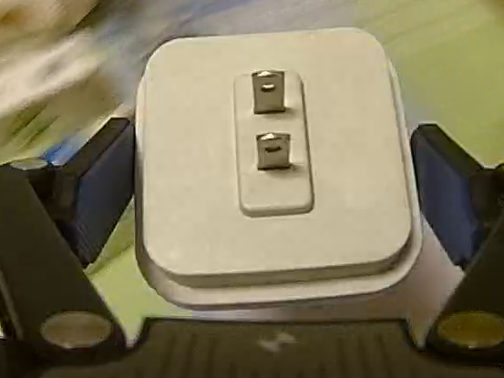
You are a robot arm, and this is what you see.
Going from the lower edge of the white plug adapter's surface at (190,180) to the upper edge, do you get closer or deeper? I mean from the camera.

deeper

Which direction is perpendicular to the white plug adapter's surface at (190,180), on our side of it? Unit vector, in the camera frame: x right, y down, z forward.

(0.01, -0.37, -0.93)

